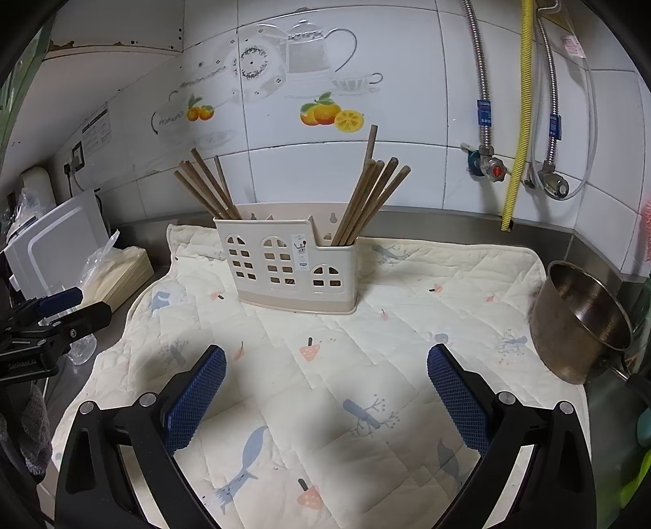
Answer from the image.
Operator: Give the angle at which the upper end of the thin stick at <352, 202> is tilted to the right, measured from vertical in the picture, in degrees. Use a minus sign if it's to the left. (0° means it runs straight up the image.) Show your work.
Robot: Ends: upper <371, 159>; lower <333, 246>
Result: 24
